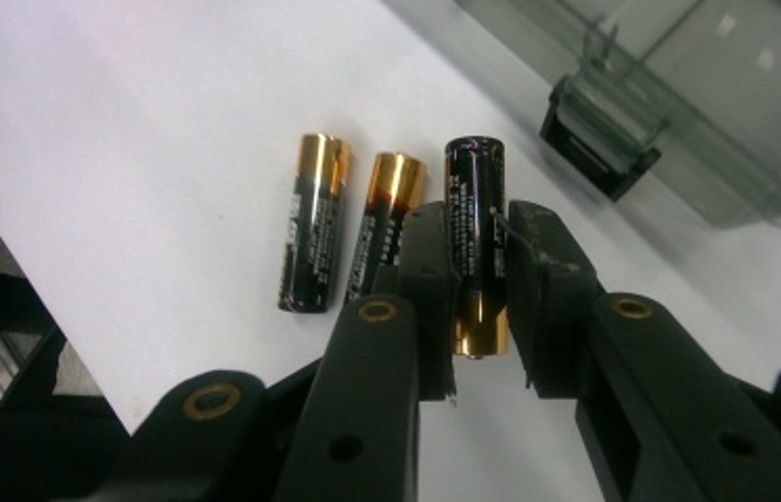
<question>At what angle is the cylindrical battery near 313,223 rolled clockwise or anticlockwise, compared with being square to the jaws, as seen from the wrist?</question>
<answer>8 degrees clockwise</answer>
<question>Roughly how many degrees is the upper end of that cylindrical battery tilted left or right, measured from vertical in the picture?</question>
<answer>8 degrees right</answer>
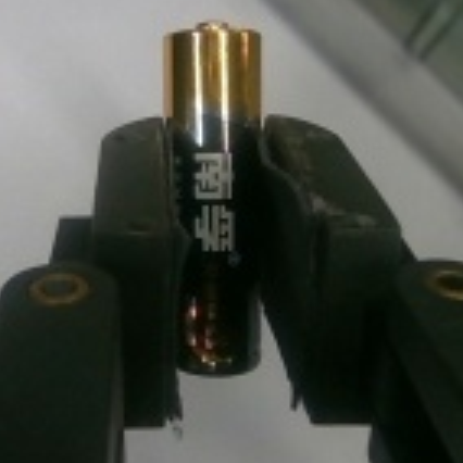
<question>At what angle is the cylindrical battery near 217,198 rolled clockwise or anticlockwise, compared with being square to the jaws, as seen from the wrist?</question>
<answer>3 degrees anticlockwise</answer>
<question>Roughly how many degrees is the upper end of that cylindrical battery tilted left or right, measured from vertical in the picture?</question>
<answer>2 degrees left</answer>
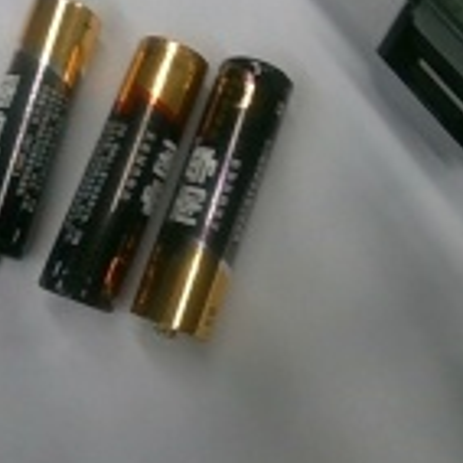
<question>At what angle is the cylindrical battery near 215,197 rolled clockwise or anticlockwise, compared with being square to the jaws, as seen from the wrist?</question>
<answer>21 degrees clockwise</answer>
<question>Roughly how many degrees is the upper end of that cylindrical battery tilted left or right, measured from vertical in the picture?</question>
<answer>19 degrees right</answer>
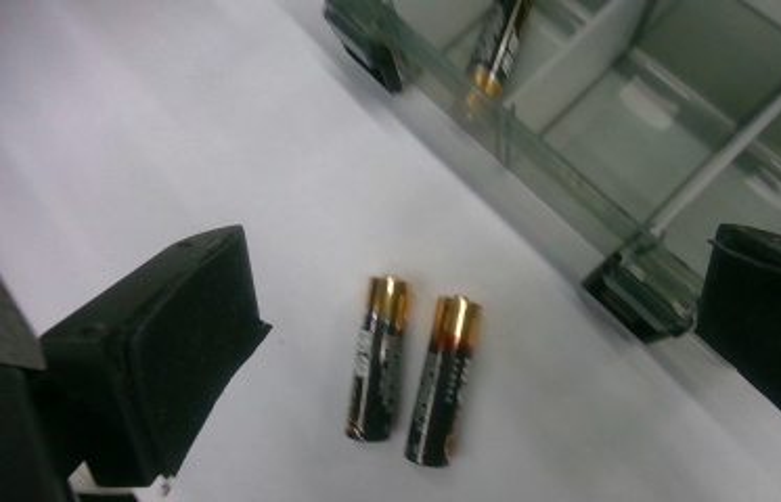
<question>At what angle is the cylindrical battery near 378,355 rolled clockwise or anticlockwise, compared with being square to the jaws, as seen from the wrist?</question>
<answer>8 degrees clockwise</answer>
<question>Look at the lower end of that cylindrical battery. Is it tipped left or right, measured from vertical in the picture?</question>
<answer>Left</answer>
